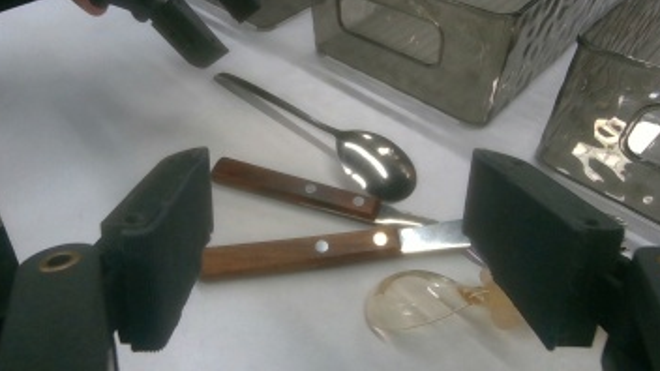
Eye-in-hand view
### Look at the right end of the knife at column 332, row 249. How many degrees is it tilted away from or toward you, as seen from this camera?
away from me by 3°

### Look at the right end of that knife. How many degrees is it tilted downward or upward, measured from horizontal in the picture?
upward by 7°

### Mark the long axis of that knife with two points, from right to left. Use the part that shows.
column 468, row 233 and column 200, row 265

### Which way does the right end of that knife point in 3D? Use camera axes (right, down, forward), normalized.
x=0.99, y=-0.12, z=0.06

